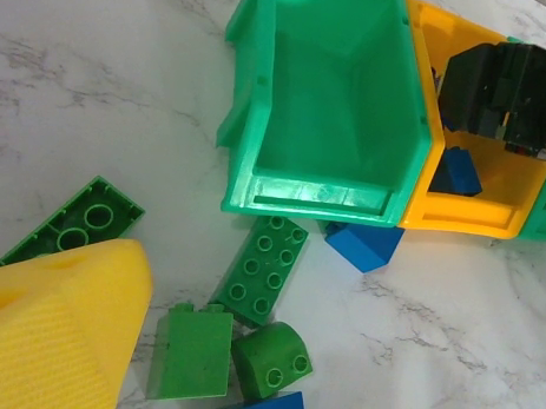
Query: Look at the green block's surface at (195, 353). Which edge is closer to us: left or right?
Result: left
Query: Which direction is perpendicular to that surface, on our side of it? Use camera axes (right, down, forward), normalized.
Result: x=0.37, y=-0.29, z=-0.88
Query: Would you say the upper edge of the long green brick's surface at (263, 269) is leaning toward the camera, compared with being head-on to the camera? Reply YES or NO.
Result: NO
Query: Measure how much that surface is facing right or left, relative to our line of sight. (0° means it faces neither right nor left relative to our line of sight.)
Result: right by 24 degrees
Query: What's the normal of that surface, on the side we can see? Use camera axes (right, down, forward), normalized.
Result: x=0.42, y=-0.25, z=-0.87
